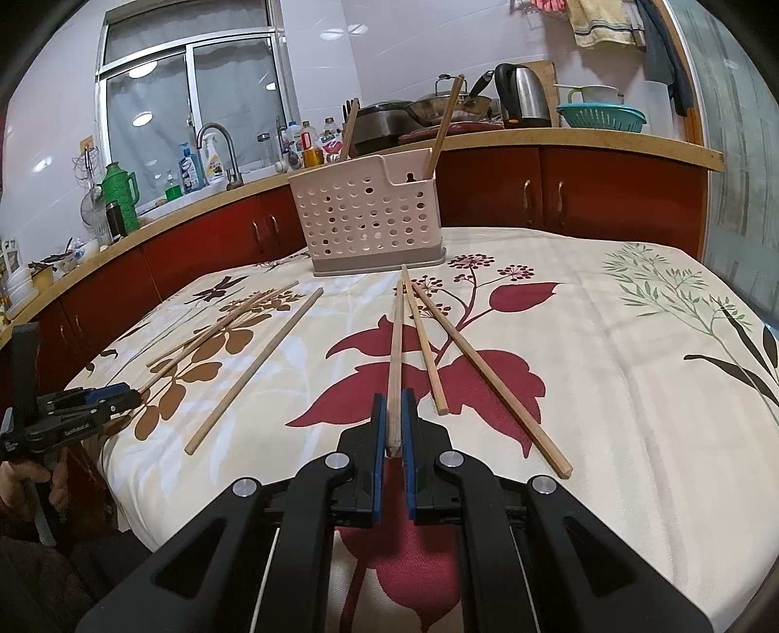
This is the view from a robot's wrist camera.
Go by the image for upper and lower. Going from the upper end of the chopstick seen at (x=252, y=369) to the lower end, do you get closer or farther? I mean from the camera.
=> closer
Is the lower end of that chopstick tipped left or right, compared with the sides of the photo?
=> left
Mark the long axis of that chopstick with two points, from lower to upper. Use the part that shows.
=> (x=187, y=454) and (x=323, y=288)
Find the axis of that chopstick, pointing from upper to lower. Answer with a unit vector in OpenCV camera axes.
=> [-0.24, 0.52, -0.82]
